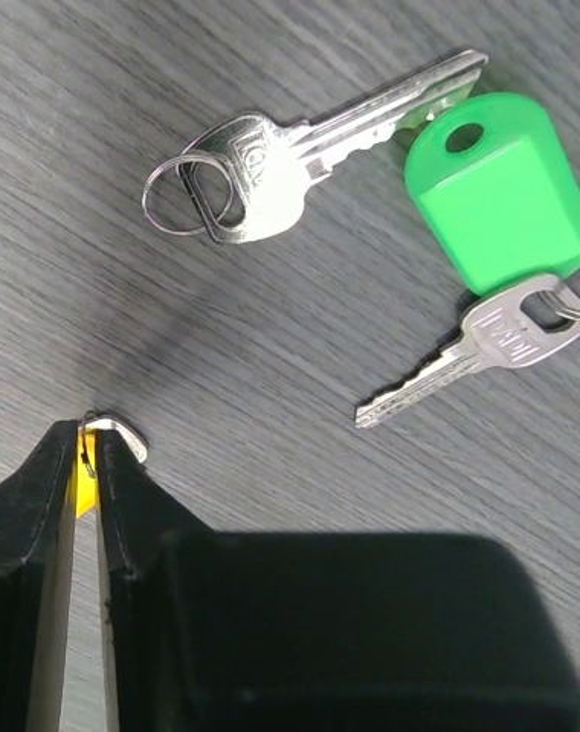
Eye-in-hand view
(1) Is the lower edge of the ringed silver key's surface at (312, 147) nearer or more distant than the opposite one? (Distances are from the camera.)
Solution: More distant
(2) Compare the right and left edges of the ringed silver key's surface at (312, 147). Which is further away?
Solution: Right
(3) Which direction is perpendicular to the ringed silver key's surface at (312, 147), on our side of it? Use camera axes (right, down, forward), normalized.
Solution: (0.12, 0.60, -0.79)
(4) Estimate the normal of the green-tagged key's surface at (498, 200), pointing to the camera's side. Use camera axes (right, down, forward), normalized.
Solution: (0.13, 0.72, -0.68)
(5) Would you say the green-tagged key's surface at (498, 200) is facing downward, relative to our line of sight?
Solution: Yes
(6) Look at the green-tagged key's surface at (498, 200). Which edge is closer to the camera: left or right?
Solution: Left
